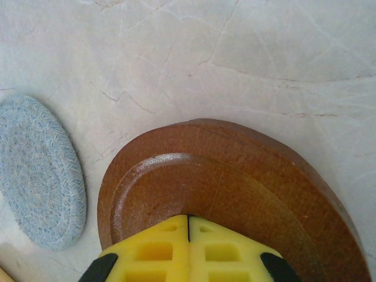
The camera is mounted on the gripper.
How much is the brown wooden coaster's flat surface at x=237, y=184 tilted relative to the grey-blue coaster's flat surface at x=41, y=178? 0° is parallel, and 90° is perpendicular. 2°
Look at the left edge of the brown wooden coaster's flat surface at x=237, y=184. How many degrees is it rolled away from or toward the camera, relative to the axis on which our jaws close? away by 28°
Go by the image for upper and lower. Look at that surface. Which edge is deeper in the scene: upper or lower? lower
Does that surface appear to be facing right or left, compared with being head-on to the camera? left
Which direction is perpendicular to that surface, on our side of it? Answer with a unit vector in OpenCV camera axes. x=-0.46, y=0.19, z=-0.86
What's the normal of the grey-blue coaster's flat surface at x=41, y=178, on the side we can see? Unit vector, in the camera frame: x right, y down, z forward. x=-0.49, y=0.19, z=-0.85
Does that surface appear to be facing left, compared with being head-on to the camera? yes
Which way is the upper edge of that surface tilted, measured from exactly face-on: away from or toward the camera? toward
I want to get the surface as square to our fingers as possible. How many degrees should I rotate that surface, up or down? turn it down by 14°
